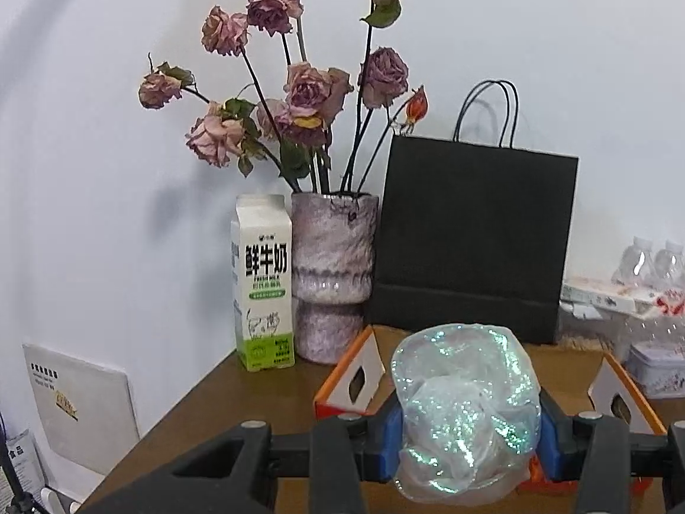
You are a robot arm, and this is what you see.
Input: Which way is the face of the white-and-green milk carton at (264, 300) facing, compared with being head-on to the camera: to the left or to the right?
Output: right
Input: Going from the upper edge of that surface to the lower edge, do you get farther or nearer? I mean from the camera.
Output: farther
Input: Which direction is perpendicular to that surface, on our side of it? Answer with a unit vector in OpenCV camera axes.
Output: x=0.40, y=0.18, z=-0.90
